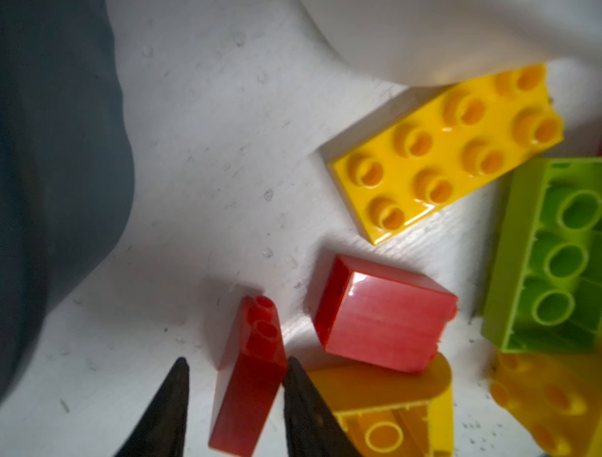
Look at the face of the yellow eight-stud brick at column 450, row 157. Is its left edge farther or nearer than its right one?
nearer
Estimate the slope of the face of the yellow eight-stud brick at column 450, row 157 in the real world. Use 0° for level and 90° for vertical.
1°
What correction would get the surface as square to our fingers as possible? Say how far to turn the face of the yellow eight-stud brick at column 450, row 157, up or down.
turn it down by 13°
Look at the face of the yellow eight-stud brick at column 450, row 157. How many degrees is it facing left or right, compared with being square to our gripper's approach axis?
left by 5°
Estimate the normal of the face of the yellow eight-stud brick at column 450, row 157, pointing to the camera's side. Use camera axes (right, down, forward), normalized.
[0.18, 0.26, -0.95]
